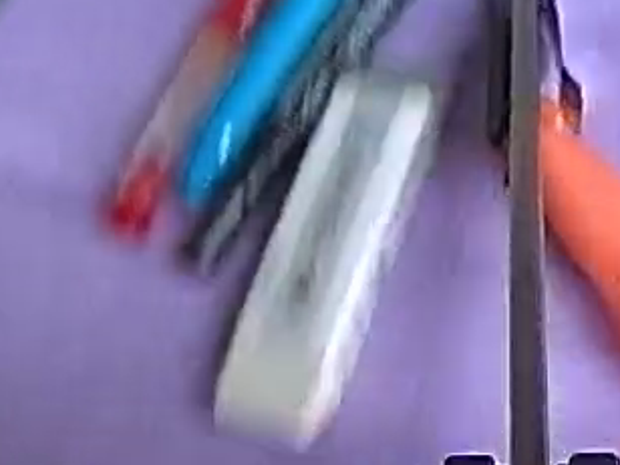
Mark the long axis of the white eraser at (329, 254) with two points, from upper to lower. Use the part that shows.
(399, 69) and (263, 440)

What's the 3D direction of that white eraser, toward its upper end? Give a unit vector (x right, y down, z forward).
x=0.34, y=-0.89, z=0.31

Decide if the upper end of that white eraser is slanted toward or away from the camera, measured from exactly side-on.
away

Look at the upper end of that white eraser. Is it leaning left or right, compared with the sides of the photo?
right

